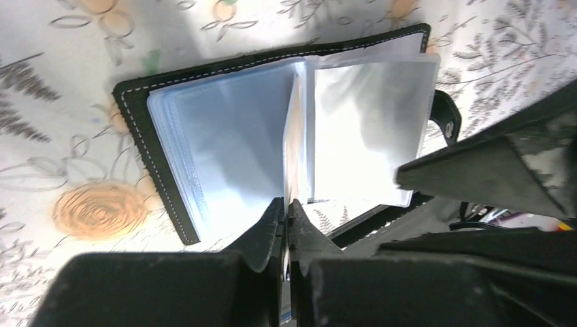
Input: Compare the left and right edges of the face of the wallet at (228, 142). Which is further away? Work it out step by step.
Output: Normal (right, down, forward): x=0.35, y=0.54, z=-0.77
Result: right
